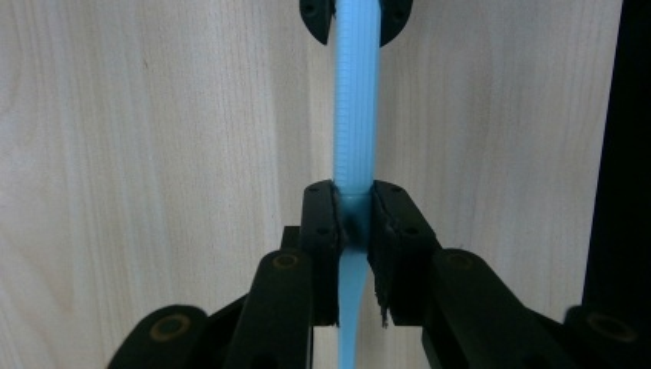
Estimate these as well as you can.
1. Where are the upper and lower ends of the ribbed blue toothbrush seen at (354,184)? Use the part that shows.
(358,0) and (350,368)
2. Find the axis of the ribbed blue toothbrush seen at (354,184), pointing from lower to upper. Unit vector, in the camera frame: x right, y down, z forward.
[0.00, -0.97, -0.26]
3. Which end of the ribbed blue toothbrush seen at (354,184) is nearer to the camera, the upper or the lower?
upper
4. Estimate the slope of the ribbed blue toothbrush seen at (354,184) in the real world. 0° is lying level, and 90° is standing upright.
4 degrees
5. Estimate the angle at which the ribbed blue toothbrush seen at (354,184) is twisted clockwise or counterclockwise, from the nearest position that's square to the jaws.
0 degrees
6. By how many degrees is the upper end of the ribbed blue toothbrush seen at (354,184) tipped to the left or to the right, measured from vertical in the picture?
right by 1 degree
